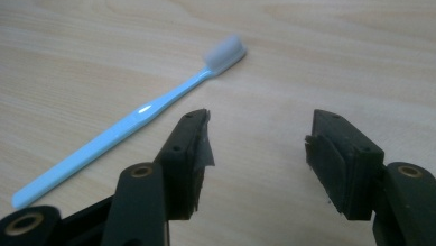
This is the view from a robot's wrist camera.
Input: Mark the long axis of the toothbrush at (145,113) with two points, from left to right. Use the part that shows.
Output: (12,205) and (244,45)
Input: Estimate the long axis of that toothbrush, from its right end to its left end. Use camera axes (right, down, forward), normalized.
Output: x=-0.82, y=0.56, z=0.09
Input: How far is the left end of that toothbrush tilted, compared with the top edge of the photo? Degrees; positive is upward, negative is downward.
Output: -35
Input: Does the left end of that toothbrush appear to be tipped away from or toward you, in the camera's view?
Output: Away from me
